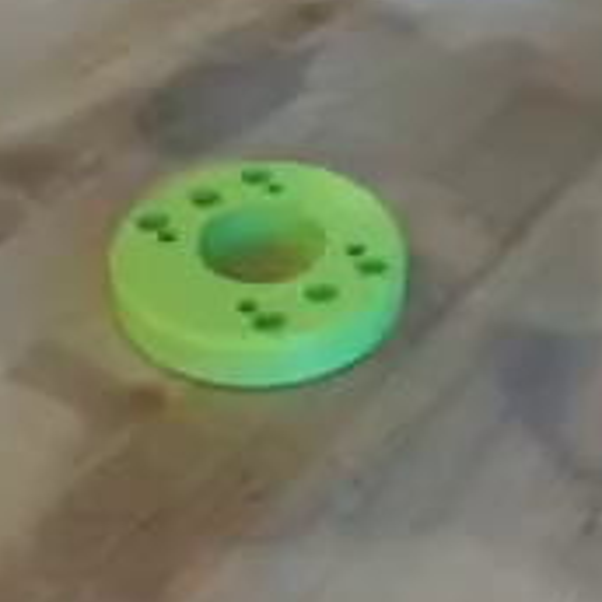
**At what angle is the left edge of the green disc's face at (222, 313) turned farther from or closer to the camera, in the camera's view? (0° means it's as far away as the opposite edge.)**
3° farther.

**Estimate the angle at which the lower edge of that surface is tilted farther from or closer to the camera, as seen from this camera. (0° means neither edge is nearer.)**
46° closer.

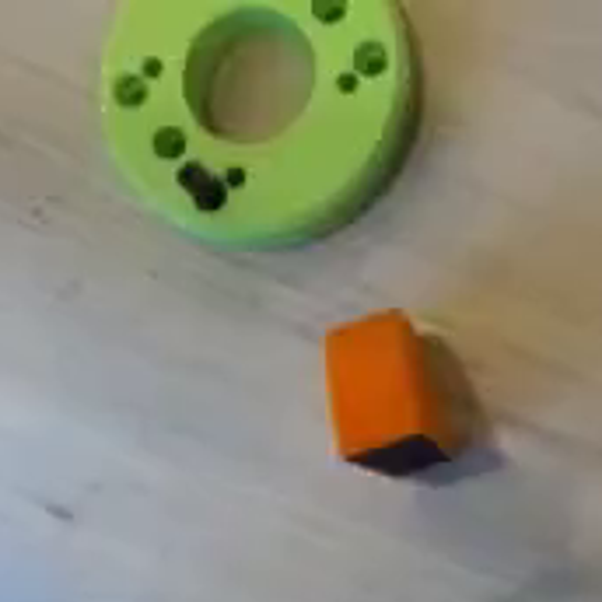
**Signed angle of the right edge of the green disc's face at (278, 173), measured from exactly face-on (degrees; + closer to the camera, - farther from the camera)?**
13

